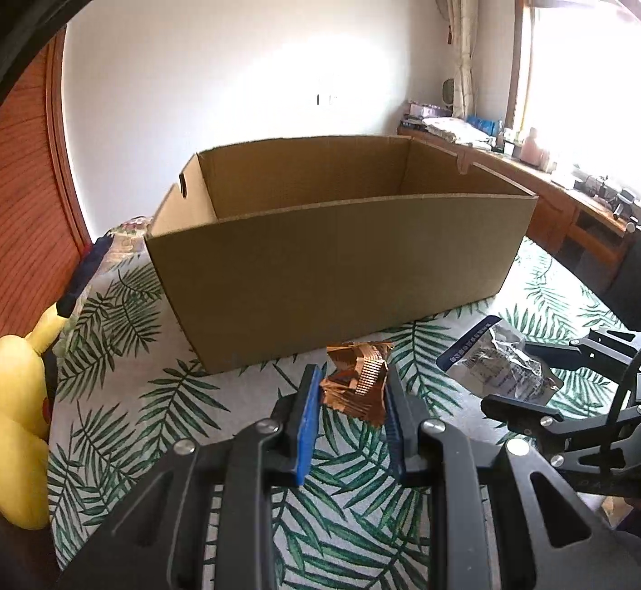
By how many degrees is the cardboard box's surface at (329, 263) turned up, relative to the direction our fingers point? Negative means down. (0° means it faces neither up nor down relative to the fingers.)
-31
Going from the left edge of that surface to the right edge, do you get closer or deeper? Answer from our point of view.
Deeper.
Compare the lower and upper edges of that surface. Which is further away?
The lower edge.
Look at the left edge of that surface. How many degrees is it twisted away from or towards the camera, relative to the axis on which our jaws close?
22 degrees towards the camera.
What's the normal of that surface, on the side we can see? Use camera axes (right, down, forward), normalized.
[0.30, 0.66, -0.69]
